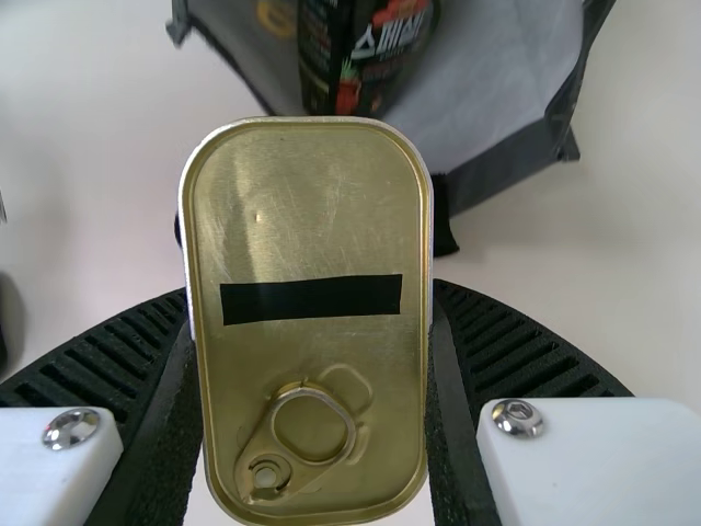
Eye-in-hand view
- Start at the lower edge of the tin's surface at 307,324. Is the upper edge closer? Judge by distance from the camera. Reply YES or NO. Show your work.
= Normal (right, down, forward): [0.11, 0.09, -0.99]
Result: YES
